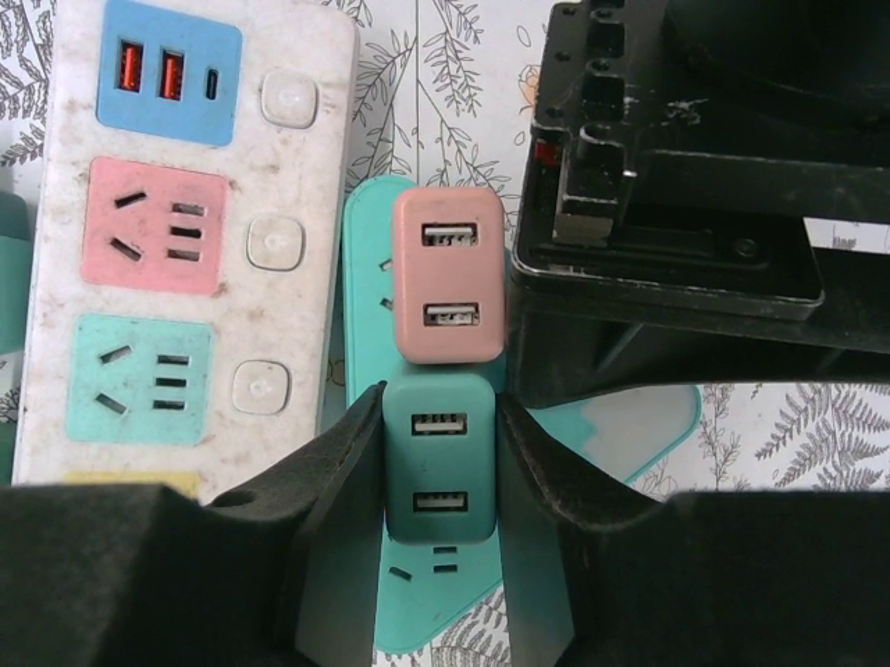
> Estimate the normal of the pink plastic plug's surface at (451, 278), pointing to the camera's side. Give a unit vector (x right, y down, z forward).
x=0.11, y=0.03, z=-0.99
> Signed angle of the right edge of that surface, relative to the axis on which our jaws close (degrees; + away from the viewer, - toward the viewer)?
7
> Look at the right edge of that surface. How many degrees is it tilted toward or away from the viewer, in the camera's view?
7° away.
